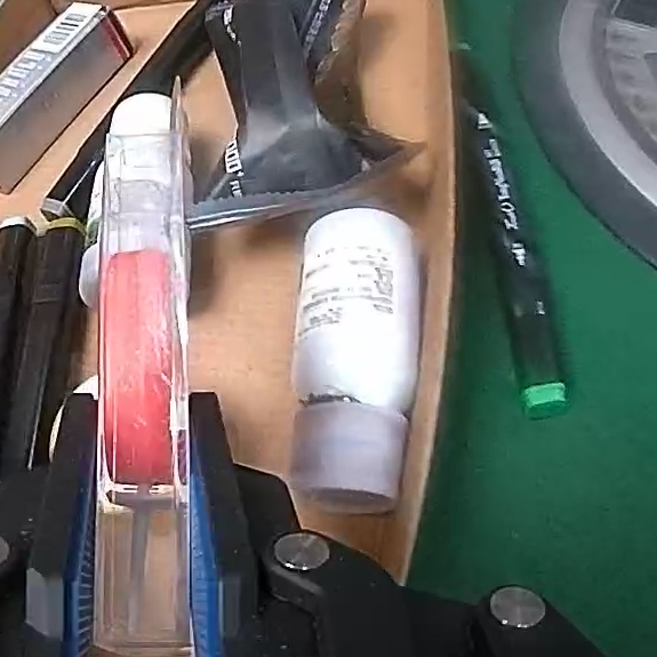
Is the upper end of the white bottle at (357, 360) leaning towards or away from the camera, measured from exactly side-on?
away
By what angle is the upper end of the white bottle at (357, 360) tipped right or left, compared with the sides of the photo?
right by 4°
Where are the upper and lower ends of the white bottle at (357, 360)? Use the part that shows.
(366, 208) and (342, 510)
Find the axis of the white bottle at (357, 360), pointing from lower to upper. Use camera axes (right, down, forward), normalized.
[0.08, -0.93, 0.37]
